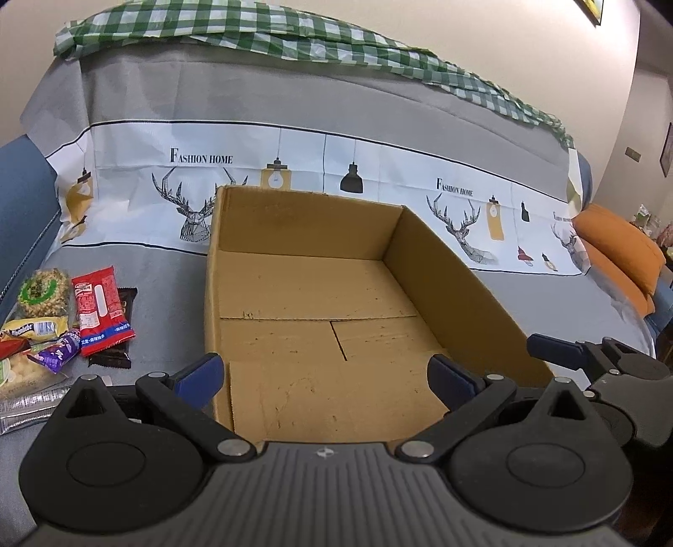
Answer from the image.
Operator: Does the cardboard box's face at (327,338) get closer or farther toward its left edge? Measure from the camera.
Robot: closer
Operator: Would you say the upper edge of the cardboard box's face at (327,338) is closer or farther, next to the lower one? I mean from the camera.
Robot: farther
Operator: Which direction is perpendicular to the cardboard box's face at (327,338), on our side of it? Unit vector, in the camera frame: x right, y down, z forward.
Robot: x=0.24, y=-0.78, z=-0.57
